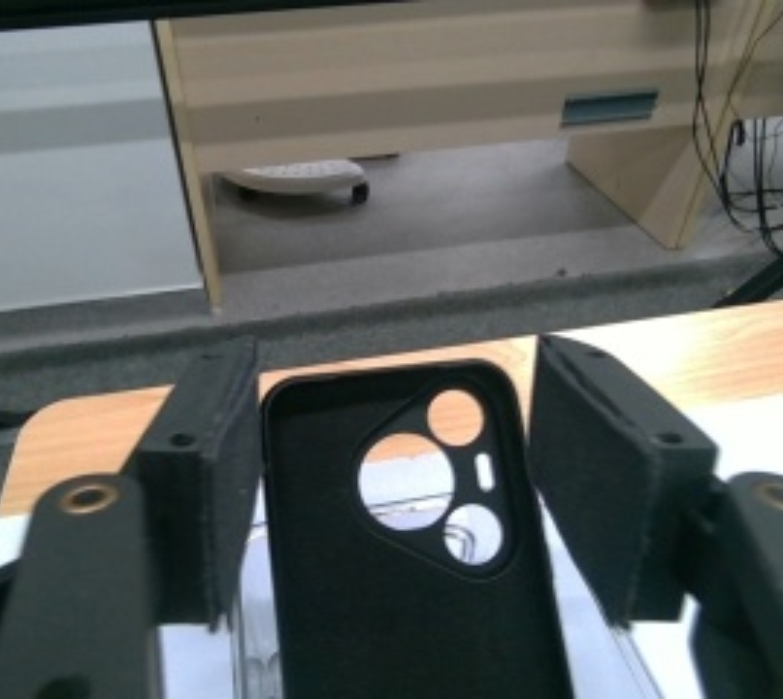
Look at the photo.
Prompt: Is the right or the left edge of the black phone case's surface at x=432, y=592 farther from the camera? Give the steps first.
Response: Normal (right, down, forward): x=0.12, y=-0.47, z=-0.87
Result: The right edge

